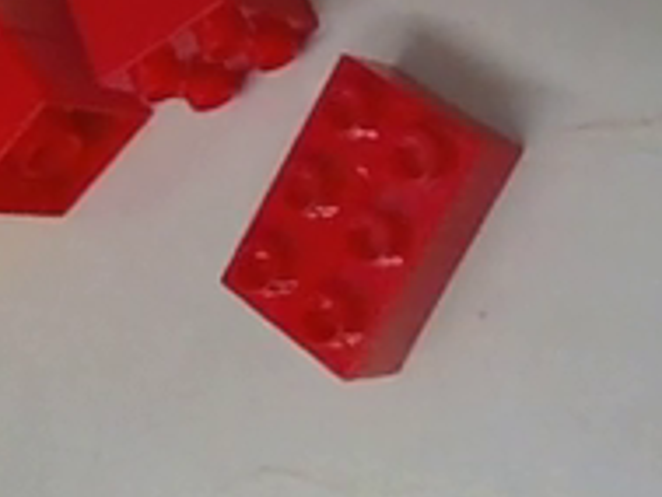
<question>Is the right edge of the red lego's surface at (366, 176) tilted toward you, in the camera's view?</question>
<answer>Yes.</answer>
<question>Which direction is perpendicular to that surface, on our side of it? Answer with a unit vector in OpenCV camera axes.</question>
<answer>(-0.50, -0.01, -0.86)</answer>
